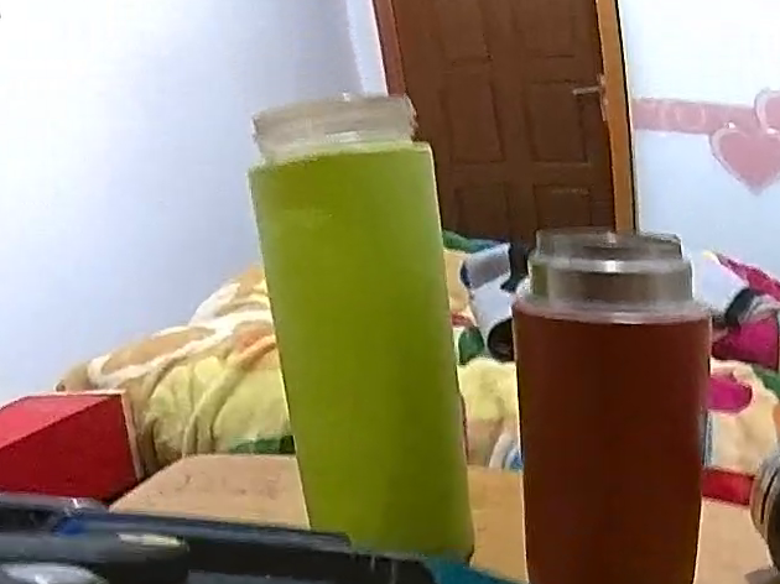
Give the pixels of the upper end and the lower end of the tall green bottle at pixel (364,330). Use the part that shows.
(326,99) and (401,567)
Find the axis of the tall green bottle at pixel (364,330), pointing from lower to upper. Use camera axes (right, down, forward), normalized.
[-0.14, -0.98, -0.15]
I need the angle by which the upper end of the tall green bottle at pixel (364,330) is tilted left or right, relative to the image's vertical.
9 deg left
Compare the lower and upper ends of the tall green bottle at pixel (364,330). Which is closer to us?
upper
